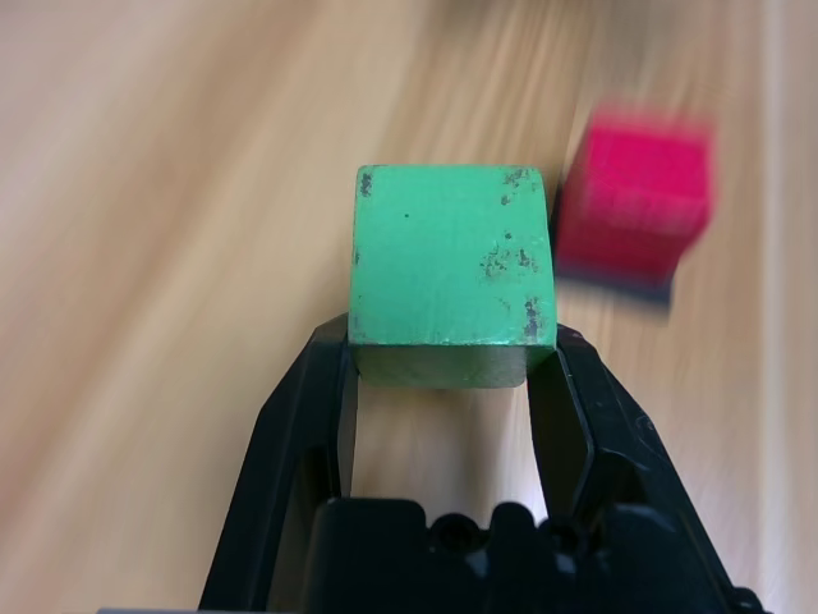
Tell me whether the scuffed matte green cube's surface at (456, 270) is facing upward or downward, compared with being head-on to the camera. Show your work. Normal (right, down, forward): x=0.00, y=-0.33, z=-0.94
Result: upward
